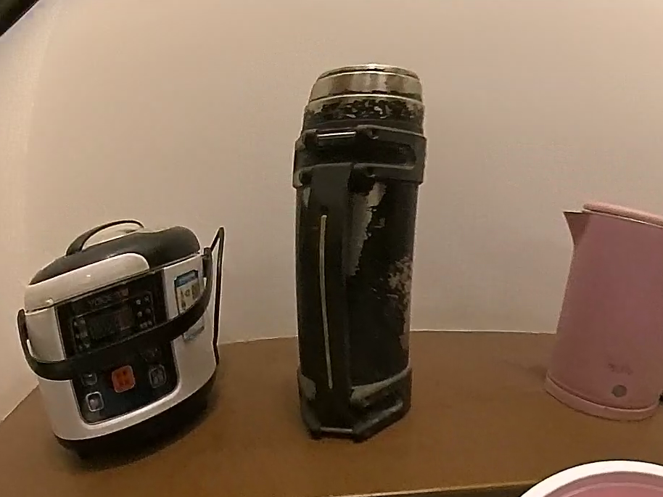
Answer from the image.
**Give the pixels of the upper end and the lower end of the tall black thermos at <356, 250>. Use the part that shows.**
<376, 64> and <354, 441>

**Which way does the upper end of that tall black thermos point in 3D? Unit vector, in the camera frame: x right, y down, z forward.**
[0.00, -1.00, -0.09]

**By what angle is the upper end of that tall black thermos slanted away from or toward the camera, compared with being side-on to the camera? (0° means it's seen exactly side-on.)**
Toward by 7°.

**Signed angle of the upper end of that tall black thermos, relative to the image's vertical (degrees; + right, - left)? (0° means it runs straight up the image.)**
3

